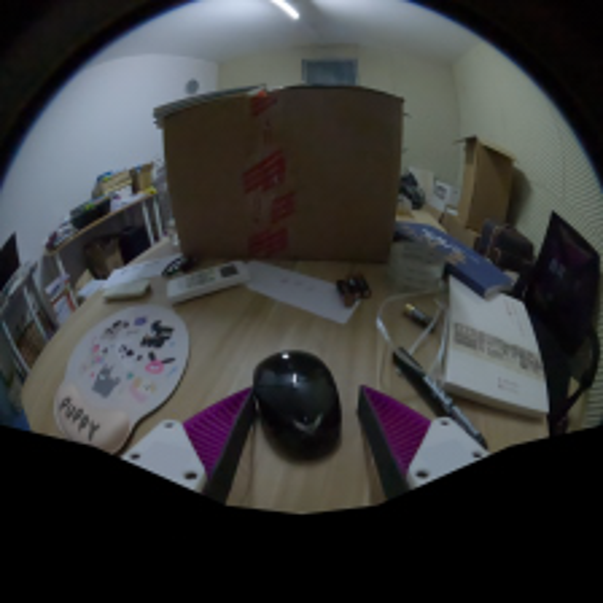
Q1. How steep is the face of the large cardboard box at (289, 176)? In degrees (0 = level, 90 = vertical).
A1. 90°.

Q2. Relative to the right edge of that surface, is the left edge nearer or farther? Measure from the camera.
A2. Farther.

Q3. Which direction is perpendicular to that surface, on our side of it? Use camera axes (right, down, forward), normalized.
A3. (-0.11, 0.59, -0.80)

